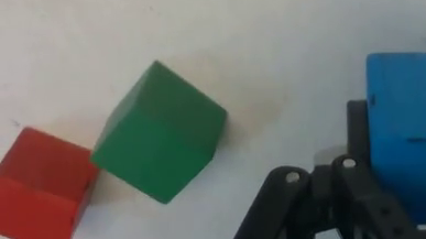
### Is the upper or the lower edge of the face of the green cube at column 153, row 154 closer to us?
upper

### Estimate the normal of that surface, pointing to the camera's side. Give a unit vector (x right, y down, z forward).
x=-0.15, y=0.56, z=-0.81

